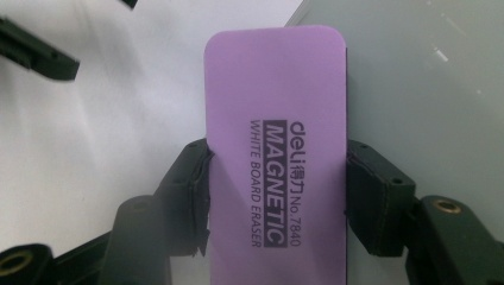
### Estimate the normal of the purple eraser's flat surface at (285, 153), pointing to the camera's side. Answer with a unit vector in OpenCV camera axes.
[-0.07, 0.03, -1.00]

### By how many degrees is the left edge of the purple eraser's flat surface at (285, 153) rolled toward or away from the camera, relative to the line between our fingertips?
Away by 4°

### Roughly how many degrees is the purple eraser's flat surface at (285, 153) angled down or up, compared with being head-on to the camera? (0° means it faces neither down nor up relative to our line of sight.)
Down by 4°

